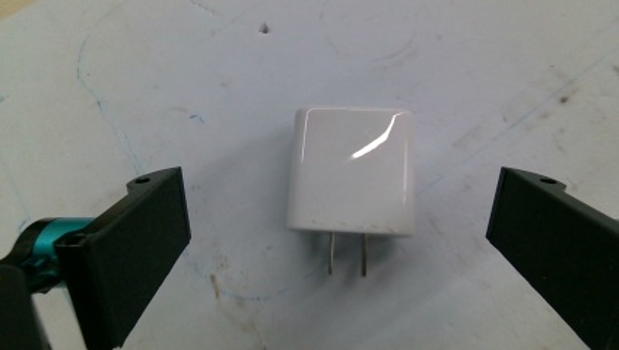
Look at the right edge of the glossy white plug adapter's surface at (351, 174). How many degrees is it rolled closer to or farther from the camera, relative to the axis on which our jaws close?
3° closer to the camera
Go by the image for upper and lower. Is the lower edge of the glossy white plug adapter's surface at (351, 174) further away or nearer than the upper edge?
nearer
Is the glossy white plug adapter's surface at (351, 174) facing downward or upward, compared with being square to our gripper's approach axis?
upward
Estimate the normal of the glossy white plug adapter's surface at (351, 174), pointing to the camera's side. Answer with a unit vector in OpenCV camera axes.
(-0.05, -0.22, -0.97)
